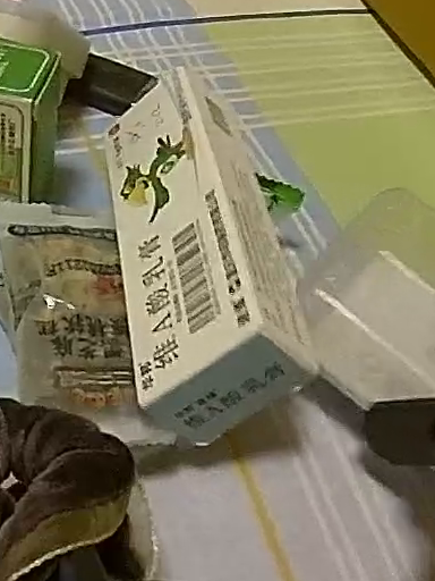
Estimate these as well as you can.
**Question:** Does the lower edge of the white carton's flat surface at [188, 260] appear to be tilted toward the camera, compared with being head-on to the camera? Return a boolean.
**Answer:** True

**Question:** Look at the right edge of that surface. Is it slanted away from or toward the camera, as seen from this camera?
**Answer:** Toward

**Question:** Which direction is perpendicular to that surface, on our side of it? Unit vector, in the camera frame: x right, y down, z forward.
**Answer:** [-0.61, -0.49, -0.62]

